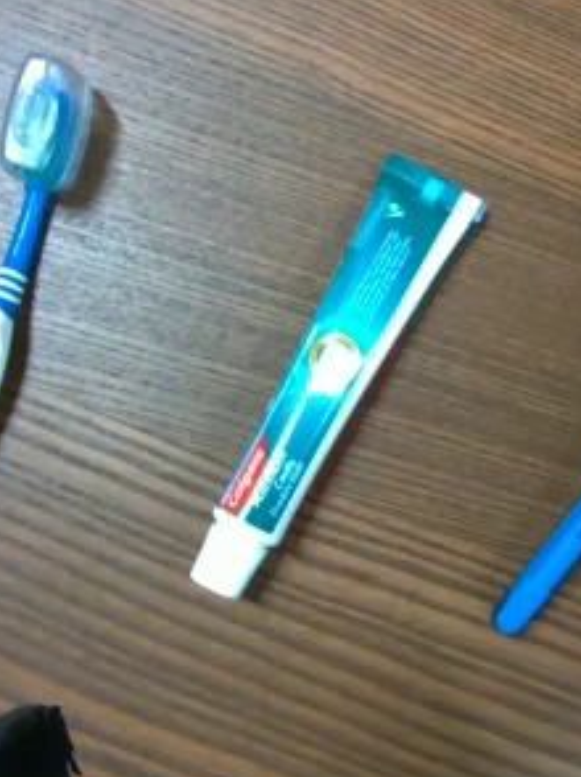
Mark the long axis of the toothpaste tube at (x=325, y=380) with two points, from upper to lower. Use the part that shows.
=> (x=439, y=174) and (x=210, y=589)
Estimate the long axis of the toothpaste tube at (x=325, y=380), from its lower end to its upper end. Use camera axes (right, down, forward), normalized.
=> (0.48, -0.87, 0.08)
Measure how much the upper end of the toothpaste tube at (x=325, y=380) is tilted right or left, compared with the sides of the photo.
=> 29° right
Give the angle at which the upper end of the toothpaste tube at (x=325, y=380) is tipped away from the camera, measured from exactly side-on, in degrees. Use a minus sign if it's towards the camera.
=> 6
